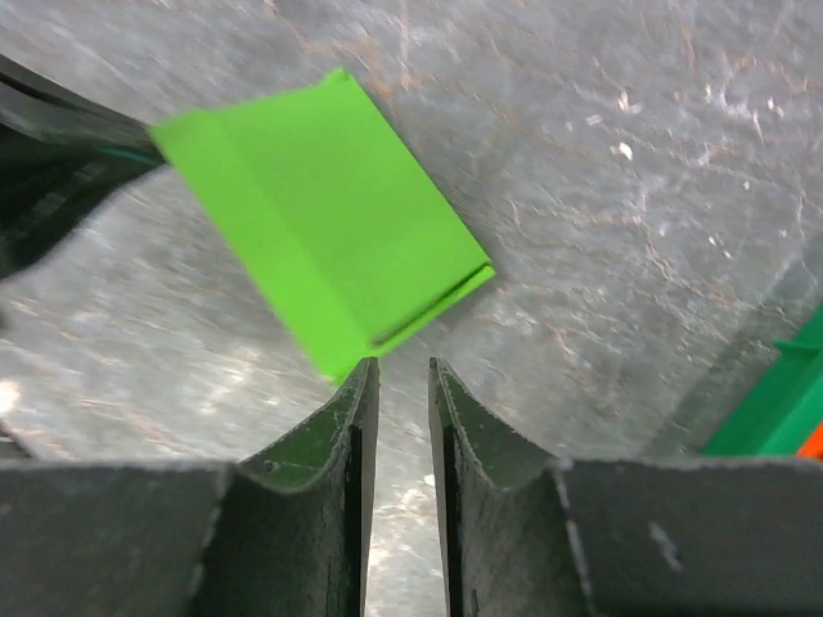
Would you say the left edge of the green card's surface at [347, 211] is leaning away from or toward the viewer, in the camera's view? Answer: Toward
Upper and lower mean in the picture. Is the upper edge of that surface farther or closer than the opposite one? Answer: Farther
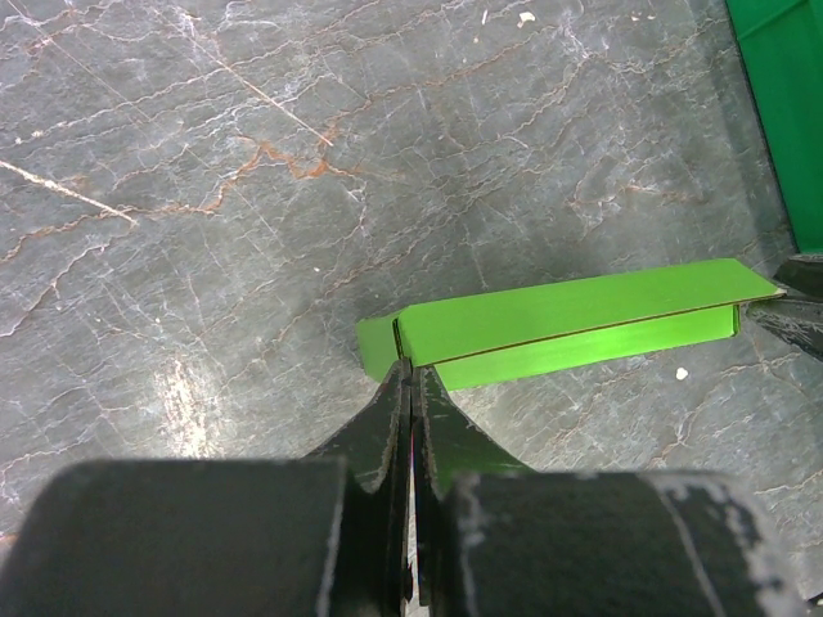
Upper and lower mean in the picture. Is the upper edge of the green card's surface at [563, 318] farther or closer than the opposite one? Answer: Farther
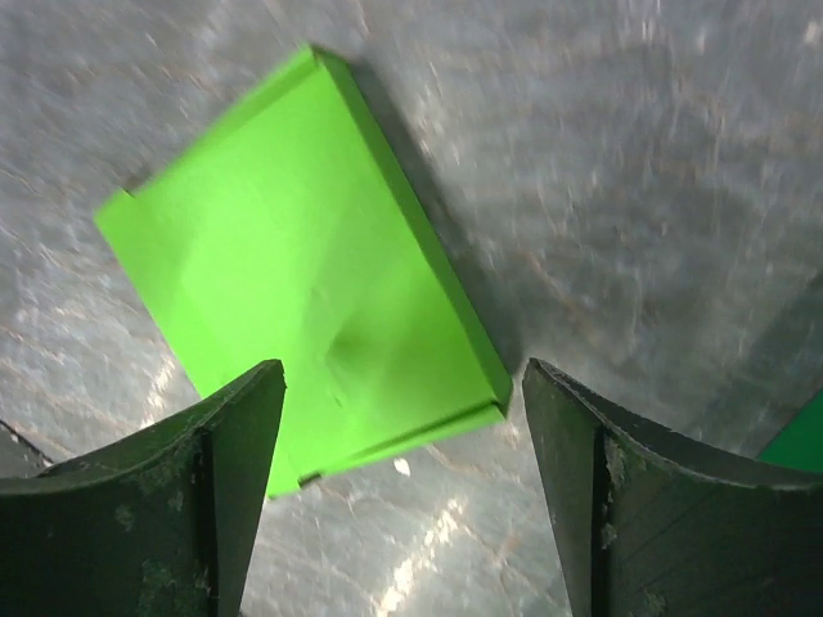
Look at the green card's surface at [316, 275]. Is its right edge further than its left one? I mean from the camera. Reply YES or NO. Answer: NO
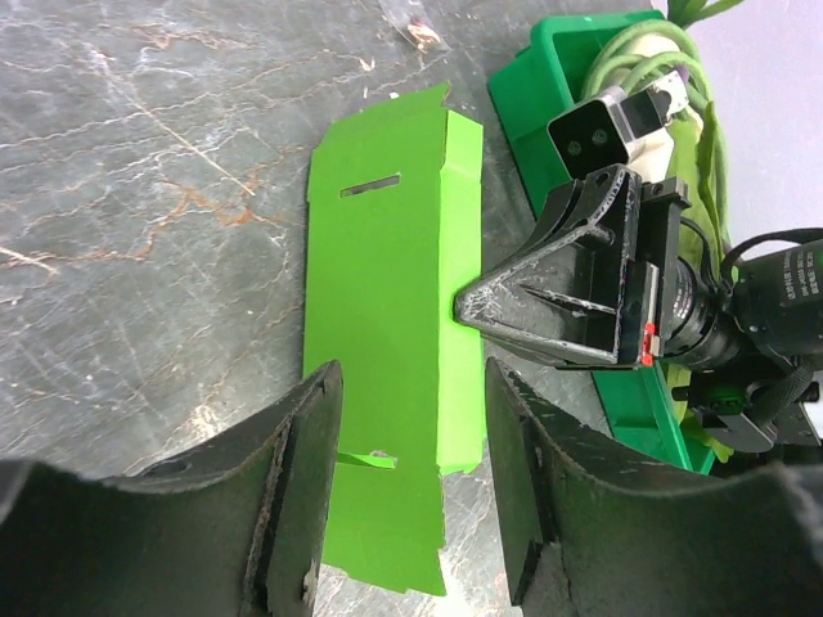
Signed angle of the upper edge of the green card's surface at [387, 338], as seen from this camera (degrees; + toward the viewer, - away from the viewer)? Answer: -6
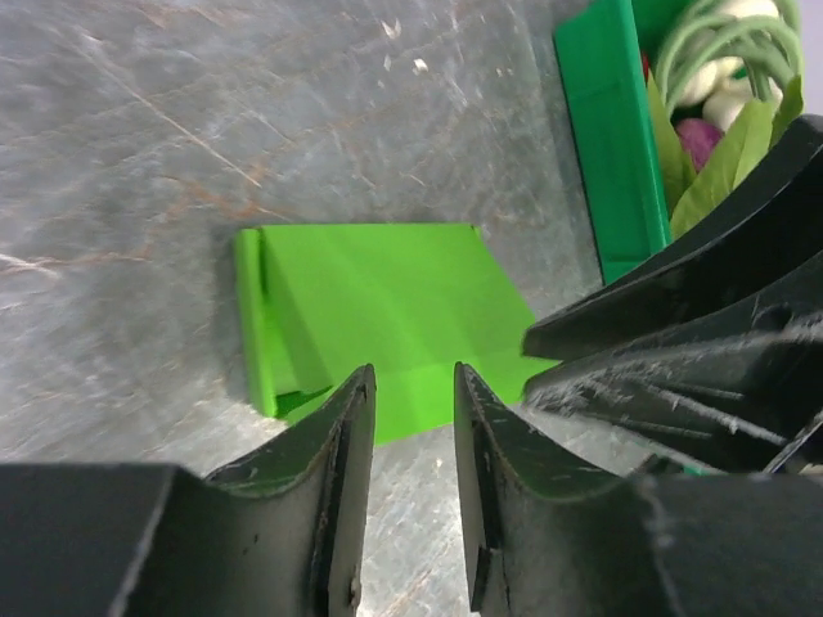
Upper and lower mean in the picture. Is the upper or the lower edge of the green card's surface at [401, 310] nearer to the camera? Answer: Lower
